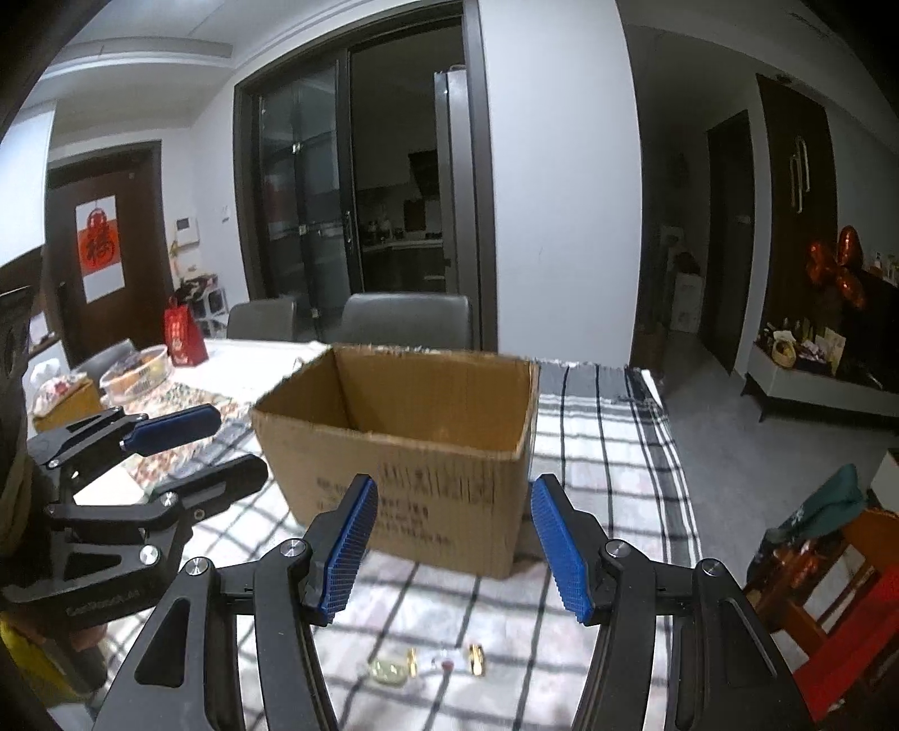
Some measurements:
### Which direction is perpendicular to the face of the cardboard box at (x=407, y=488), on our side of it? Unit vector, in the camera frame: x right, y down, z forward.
(-0.30, 0.43, -0.85)

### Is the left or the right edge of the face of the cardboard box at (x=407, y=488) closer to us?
right

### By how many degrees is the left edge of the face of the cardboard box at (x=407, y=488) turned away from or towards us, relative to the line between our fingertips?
away by 17 degrees

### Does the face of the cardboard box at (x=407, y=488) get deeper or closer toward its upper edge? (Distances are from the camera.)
closer

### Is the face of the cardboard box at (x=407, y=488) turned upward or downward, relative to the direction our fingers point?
down

